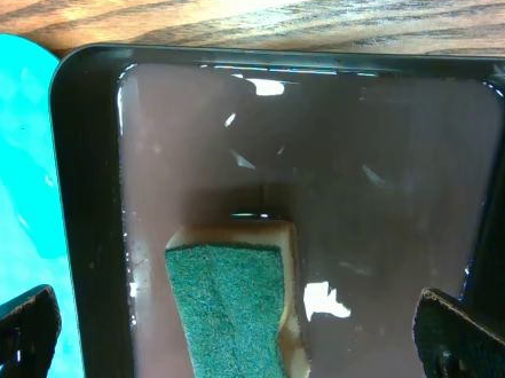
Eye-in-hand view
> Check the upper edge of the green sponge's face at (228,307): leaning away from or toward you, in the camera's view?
Toward me
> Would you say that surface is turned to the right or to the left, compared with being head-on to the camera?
To the left
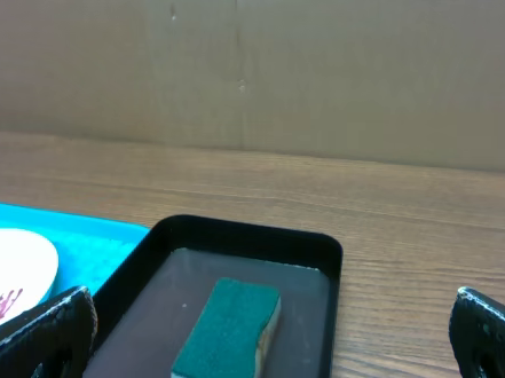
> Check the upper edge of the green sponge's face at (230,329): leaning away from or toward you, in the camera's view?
Away from me
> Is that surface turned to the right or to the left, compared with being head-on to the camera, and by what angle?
4° to the left
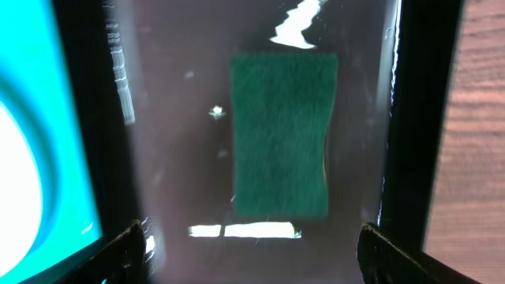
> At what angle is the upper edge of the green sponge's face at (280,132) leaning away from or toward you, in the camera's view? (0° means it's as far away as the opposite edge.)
14° toward me
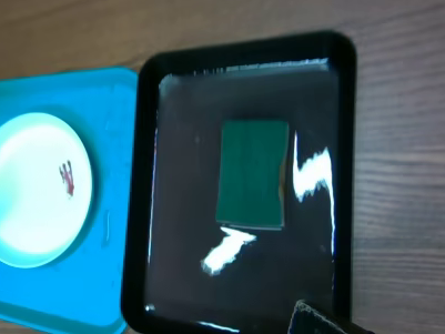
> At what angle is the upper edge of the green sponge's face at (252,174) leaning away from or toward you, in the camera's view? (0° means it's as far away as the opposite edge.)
8° away from me
